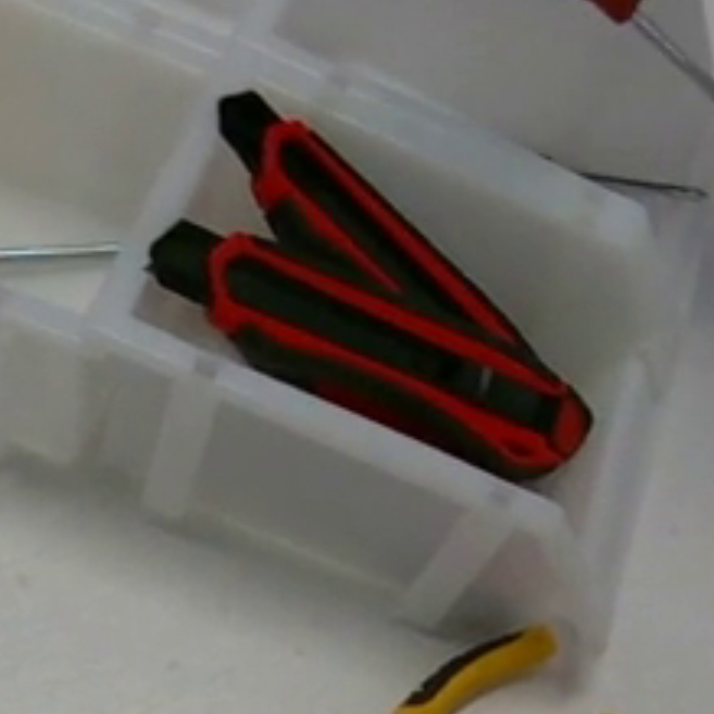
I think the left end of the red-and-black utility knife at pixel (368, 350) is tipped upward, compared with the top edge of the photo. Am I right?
Yes.
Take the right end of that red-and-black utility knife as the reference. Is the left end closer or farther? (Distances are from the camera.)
Closer.
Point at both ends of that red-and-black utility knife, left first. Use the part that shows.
(153, 247) and (578, 452)
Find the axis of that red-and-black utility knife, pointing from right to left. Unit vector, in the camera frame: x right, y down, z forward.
[-0.82, -0.38, -0.43]
